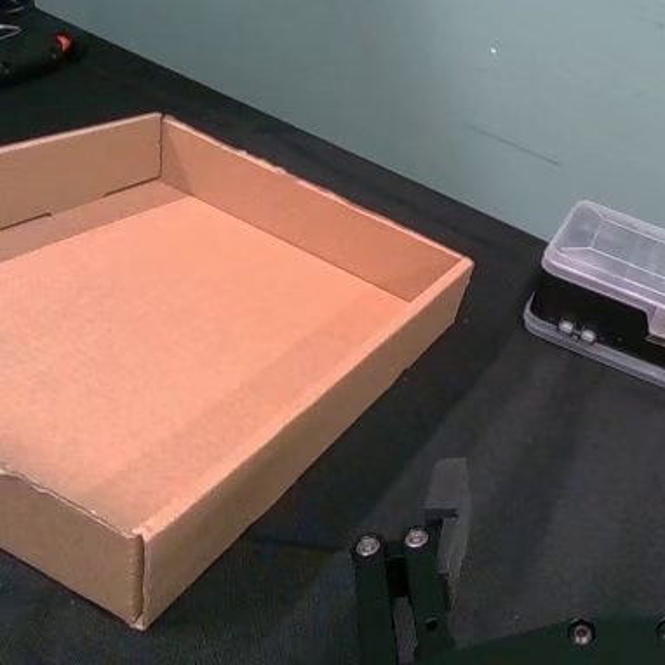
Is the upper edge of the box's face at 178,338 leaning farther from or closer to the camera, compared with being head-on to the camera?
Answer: farther
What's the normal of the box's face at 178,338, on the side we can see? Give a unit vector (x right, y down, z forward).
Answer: (0.15, -0.78, -0.61)
